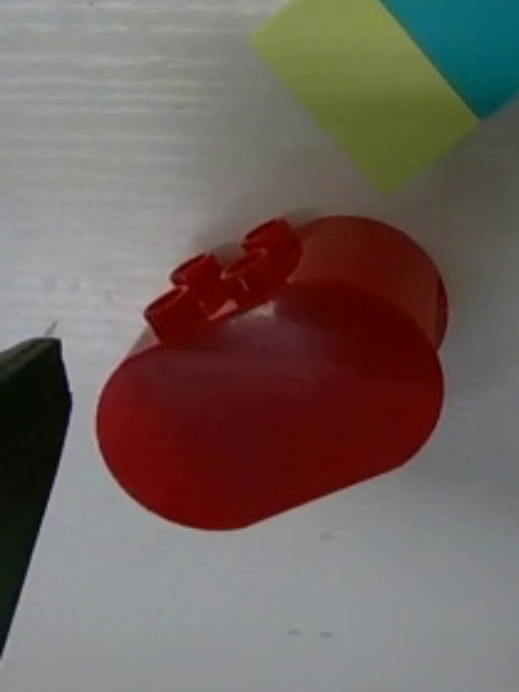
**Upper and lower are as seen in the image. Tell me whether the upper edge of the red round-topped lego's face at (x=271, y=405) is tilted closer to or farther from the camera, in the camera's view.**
closer to the camera

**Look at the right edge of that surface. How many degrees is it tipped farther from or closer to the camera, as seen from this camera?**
12° closer to the camera

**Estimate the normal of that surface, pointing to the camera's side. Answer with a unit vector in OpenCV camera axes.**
x=-0.20, y=0.44, z=-0.88

